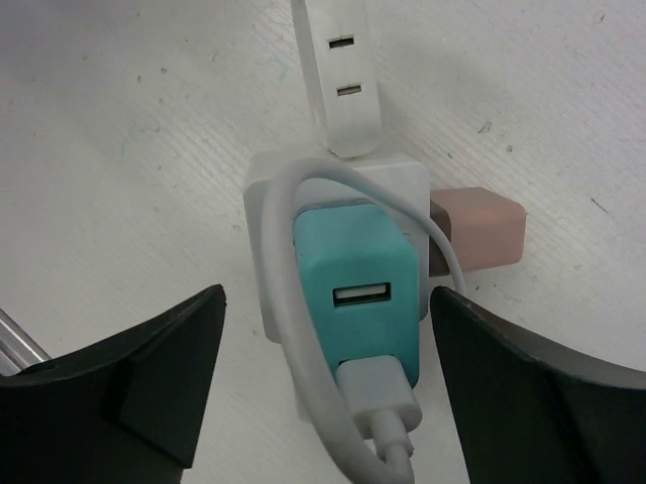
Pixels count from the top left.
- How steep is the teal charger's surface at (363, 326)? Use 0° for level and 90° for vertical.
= 19 deg.
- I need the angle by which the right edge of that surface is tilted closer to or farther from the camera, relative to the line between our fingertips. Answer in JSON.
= {"direction": "farther", "degrees": 7}
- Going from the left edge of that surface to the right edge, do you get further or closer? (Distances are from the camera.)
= Further.
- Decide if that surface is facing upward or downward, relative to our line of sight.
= Down.
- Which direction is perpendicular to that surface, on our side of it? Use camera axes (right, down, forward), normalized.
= x=0.09, y=0.23, z=-0.97
